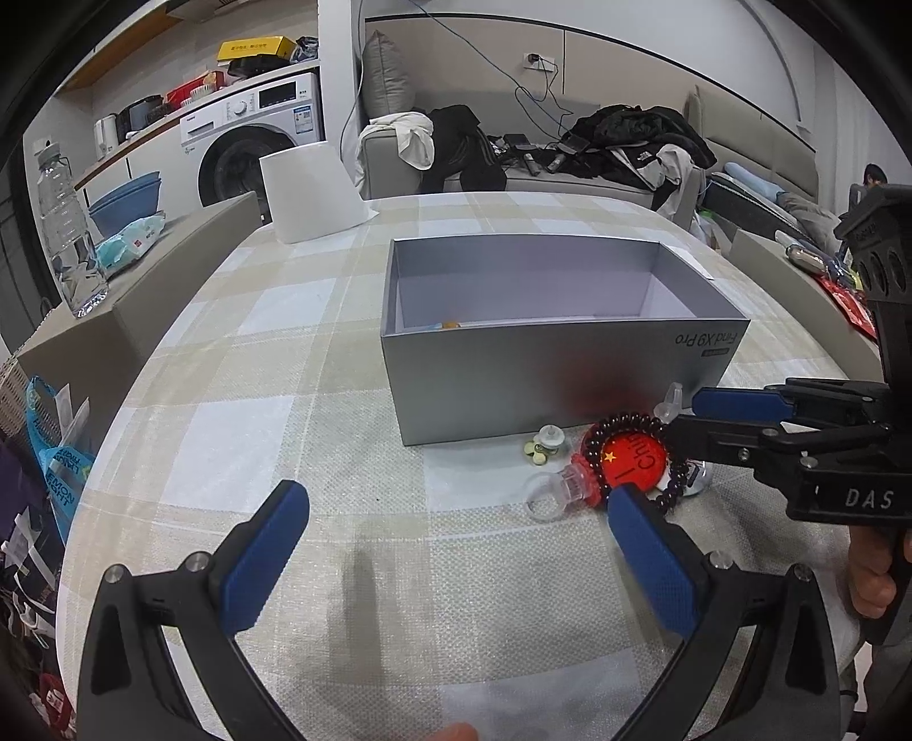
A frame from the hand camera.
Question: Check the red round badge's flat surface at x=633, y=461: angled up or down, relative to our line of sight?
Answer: Up.

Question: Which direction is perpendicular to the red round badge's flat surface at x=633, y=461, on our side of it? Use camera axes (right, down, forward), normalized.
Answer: (-0.19, -0.64, -0.75)

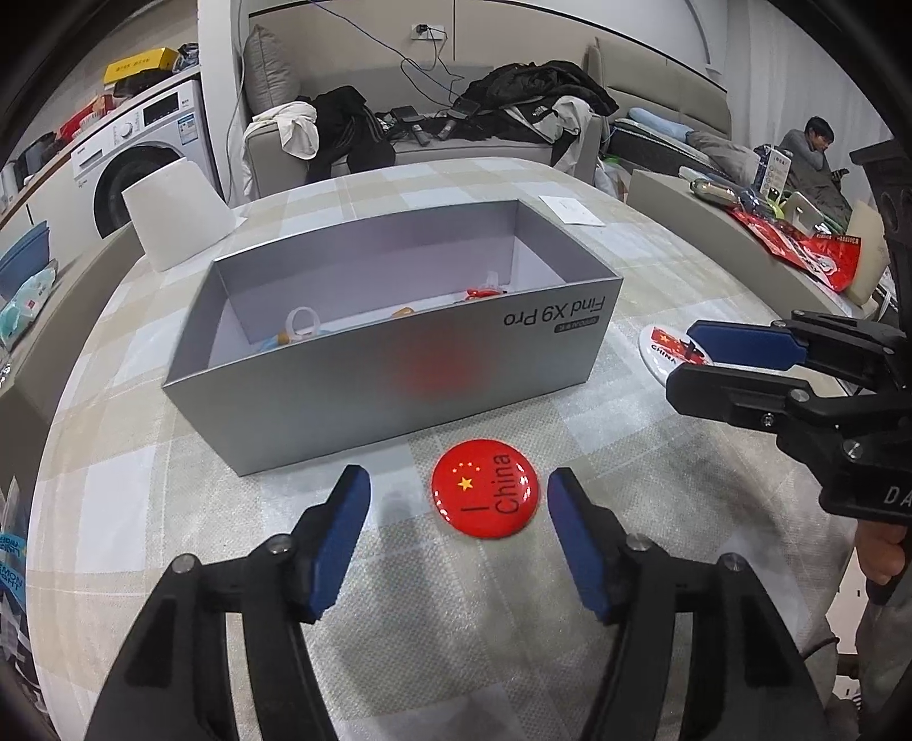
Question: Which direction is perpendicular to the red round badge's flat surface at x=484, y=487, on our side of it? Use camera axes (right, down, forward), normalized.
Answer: (-0.06, -0.57, -0.82)

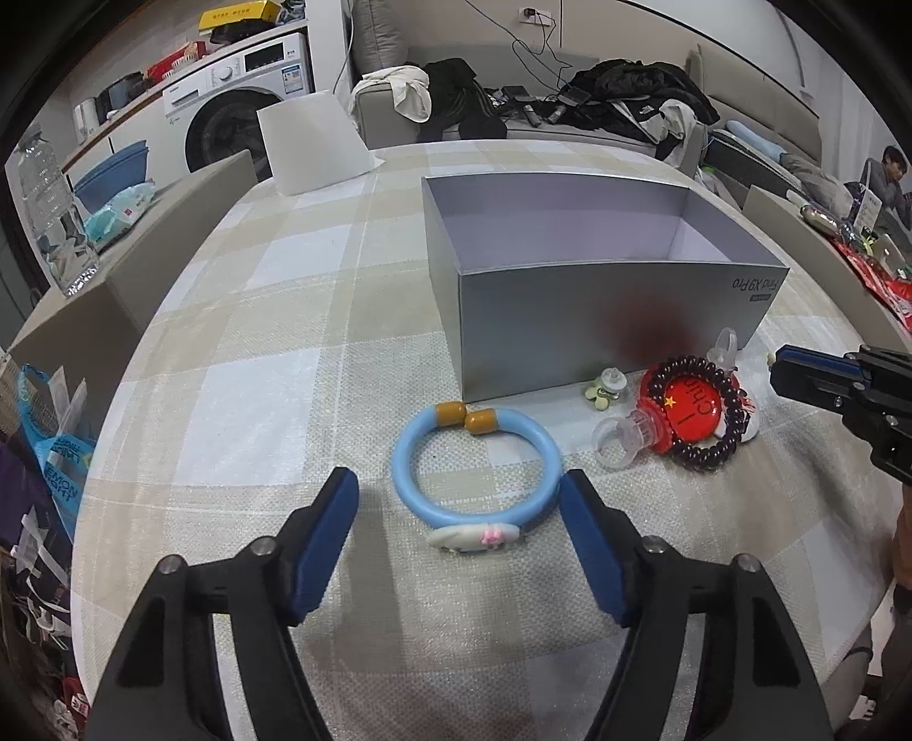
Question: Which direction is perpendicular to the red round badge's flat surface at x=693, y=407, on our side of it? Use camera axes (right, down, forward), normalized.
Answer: (-0.21, -0.51, -0.83)

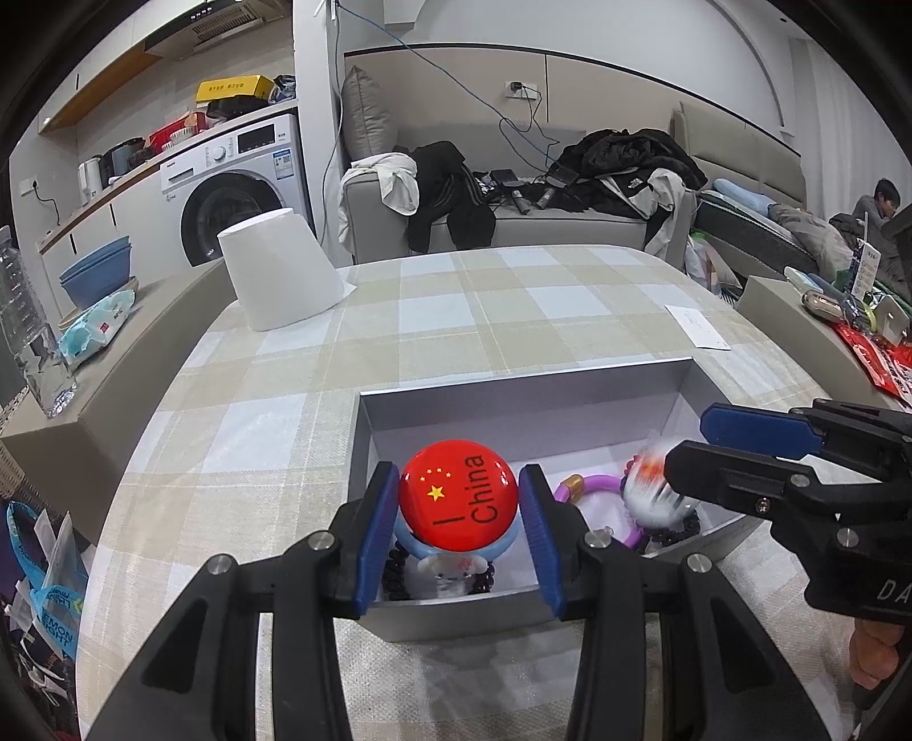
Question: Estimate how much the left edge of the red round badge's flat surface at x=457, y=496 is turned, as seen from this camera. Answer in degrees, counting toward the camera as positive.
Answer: -1

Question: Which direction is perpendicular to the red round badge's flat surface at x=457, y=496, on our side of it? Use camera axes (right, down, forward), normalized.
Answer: (-0.02, -0.65, -0.76)

